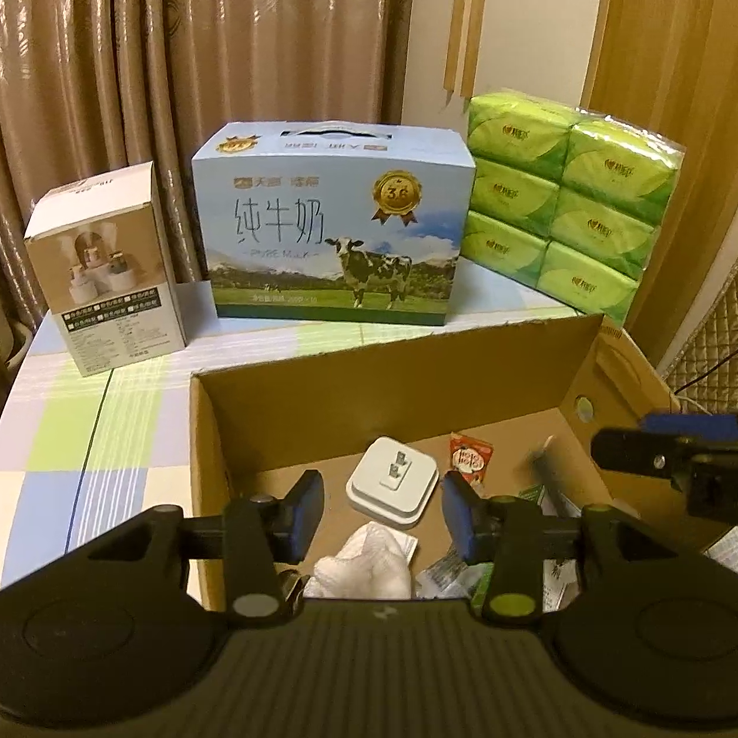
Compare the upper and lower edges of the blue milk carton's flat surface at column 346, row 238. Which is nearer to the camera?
Upper.

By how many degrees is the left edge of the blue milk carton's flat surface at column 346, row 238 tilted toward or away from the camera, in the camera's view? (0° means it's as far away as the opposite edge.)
Away by 3 deg.

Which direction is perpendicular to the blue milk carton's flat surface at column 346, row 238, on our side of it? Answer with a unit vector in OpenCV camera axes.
[-0.01, 0.71, -0.71]

